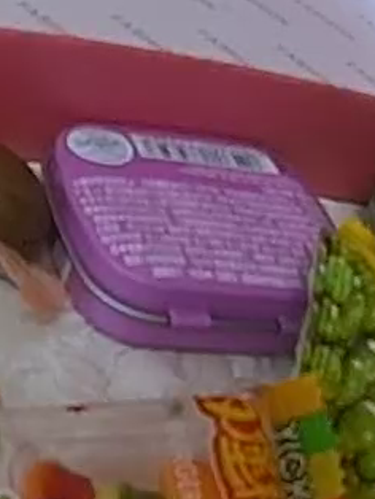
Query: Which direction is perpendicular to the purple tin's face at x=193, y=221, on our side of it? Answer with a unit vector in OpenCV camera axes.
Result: (0.35, -0.72, -0.60)
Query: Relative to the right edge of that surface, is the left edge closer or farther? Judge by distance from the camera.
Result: closer
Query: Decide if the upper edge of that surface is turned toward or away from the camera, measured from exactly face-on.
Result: away from the camera
